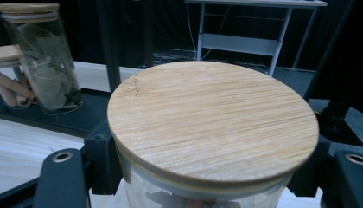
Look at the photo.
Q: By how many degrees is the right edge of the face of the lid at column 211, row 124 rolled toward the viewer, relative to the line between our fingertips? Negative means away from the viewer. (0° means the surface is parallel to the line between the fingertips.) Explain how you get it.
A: Normal (right, down, forward): (0.05, -0.80, -0.60)
Line between the fingertips: (1.00, 0.01, 0.02)
Result: -2
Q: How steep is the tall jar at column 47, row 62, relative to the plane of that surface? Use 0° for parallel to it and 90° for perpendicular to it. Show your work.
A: Ends: lower column 62, row 113; upper column 28, row 2
Axis, upper to lower (right, down, forward): (-0.08, 0.85, 0.52)
Other normal: (0.05, -0.80, -0.60)
Result: 85°
